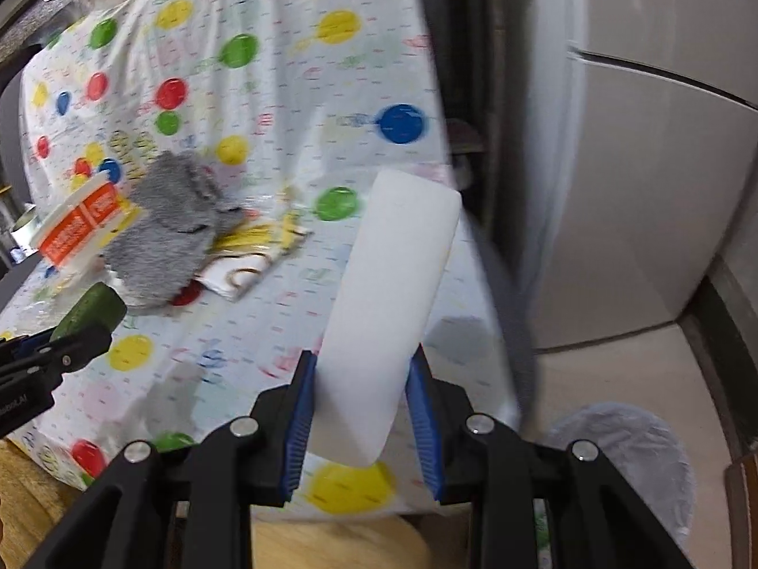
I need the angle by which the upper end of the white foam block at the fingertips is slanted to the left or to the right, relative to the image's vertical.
right by 17°
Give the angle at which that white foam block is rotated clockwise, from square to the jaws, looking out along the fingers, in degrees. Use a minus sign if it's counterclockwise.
17
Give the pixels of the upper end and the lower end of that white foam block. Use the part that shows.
<422, 178> and <336, 462>
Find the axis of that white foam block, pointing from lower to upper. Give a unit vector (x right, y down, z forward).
x=0.28, y=-0.96, z=-0.02
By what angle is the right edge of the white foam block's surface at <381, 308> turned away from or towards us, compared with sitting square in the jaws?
towards by 7°
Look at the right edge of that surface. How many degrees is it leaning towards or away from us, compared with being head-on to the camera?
towards by 3°
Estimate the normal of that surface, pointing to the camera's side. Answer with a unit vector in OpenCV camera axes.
x=-0.06, y=0.00, z=-1.00
